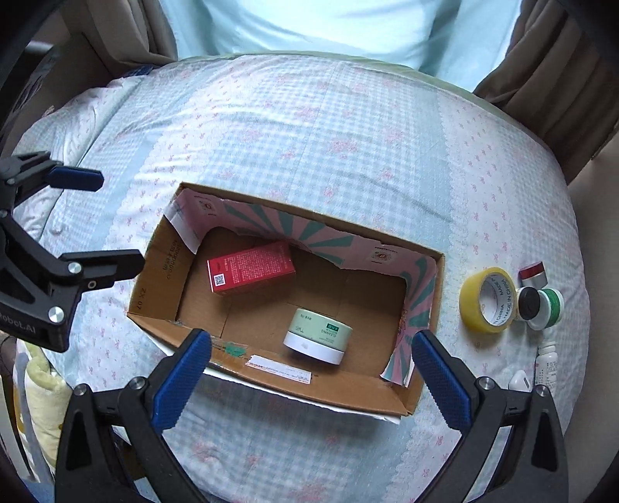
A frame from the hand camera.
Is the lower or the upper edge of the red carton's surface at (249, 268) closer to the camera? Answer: the lower edge
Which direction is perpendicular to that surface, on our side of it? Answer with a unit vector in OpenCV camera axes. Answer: x=0.04, y=-0.32, z=-0.95
